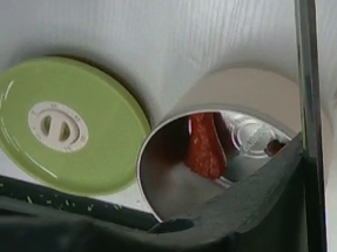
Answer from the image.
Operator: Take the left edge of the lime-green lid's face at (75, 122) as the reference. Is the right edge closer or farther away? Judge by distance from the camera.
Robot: closer
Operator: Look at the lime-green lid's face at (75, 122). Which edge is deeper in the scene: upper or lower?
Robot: the lower edge
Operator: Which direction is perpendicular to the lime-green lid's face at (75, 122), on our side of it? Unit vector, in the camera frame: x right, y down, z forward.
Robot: [-0.39, 0.53, -0.75]
